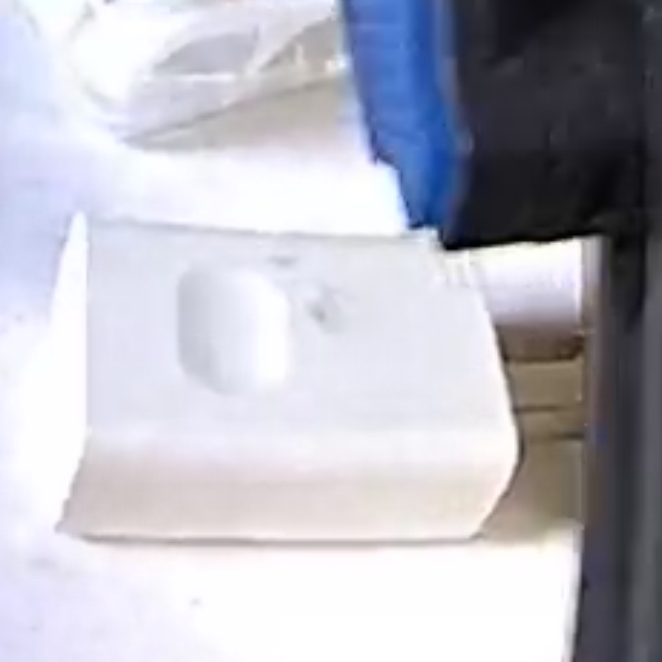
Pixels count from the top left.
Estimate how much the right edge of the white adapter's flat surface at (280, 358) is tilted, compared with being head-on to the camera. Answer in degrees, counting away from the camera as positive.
16
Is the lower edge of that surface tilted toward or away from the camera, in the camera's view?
toward
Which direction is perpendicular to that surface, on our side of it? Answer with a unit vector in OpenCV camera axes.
[0.24, -0.57, -0.79]
